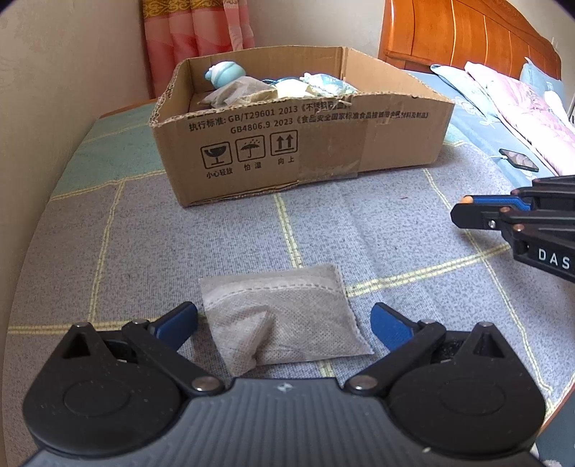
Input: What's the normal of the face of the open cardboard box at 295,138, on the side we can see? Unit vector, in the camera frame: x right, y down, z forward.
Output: (0.27, 0.74, -0.61)
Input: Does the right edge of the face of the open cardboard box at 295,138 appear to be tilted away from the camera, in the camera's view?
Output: Yes
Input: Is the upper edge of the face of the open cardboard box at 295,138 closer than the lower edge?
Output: Yes
